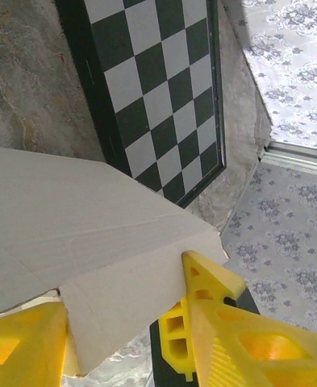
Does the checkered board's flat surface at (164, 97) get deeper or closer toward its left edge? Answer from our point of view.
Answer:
closer
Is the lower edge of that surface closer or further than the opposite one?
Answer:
further
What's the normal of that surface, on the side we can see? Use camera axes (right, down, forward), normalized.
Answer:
(0.75, 0.30, -0.59)
